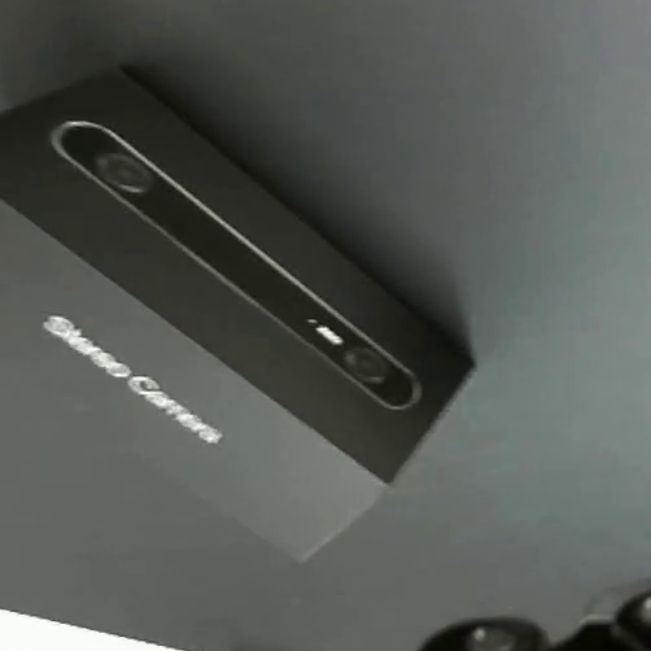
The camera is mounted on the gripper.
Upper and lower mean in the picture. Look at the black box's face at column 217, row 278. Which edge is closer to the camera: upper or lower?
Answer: the lower edge
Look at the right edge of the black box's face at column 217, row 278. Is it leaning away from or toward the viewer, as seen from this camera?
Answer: away from the viewer
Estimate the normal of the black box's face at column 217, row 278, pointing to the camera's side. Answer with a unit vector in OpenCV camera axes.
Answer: x=0.49, y=-0.55, z=-0.68
